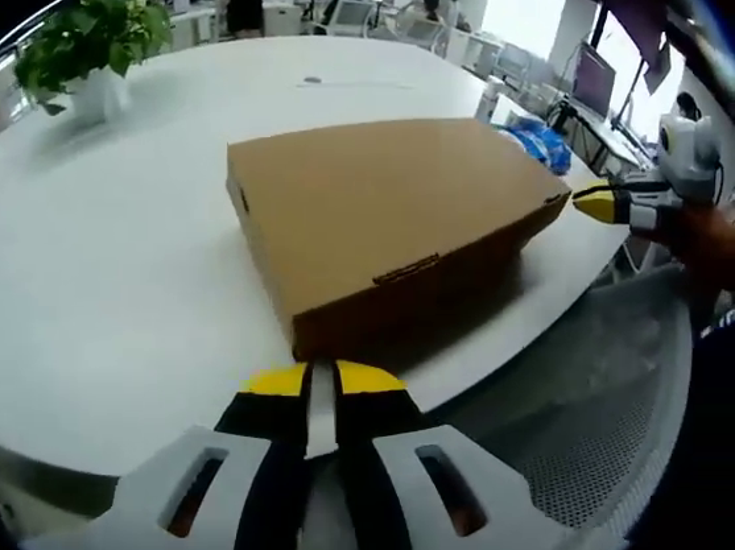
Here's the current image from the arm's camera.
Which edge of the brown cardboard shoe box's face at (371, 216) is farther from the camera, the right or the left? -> the right edge
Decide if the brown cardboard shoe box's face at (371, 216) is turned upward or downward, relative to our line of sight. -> upward
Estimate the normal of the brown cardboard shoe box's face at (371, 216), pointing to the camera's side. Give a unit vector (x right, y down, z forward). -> (0.17, -0.54, -0.82)
